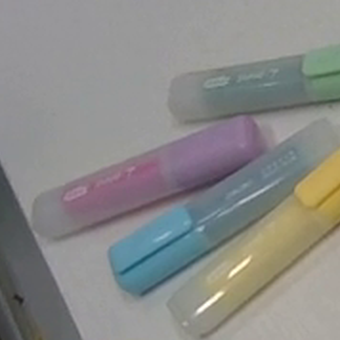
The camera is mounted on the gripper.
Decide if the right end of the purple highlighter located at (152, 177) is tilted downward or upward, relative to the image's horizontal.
upward
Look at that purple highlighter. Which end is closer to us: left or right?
the right end
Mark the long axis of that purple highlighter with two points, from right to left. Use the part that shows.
(262, 134) and (32, 224)
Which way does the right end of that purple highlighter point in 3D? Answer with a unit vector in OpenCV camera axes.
[0.79, -0.37, -0.50]
